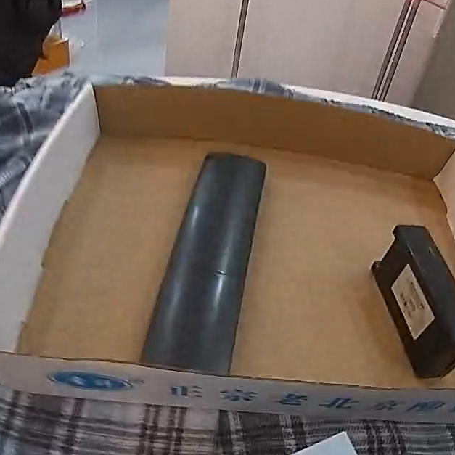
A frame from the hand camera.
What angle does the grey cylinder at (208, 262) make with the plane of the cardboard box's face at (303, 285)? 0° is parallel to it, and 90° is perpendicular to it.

0°

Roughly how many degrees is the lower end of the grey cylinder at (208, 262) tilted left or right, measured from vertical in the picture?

left by 13°

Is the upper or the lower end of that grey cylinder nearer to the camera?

the lower end

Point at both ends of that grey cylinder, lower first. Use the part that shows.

(185, 372) and (236, 154)

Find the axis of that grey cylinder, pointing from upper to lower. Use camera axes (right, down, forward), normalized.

x=-0.15, y=0.70, z=-0.70

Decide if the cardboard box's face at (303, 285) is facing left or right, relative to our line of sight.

right

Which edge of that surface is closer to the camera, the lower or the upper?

the lower edge

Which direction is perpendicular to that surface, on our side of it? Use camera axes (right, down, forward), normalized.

x=0.10, y=-0.69, z=-0.72

